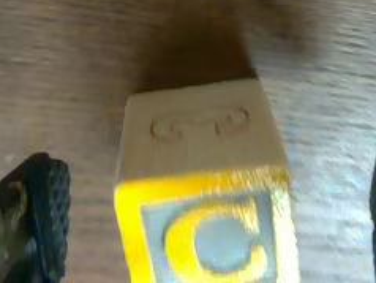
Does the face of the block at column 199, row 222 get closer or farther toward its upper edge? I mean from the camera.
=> closer
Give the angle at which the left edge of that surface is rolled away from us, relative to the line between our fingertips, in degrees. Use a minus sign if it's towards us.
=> -1
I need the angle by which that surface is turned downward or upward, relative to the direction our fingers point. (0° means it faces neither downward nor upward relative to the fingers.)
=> 10° upward
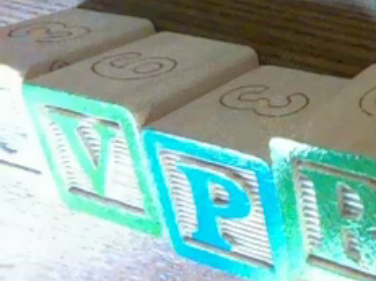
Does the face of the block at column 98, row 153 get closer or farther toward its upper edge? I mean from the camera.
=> closer
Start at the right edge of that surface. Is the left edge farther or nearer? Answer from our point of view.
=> farther
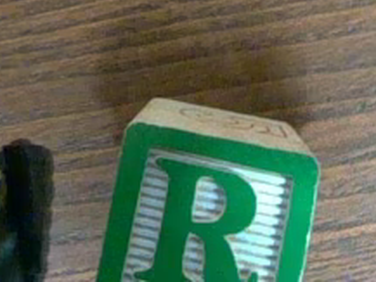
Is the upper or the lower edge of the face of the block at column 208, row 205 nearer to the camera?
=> the upper edge
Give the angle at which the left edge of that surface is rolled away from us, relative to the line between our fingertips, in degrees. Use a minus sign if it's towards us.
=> 1
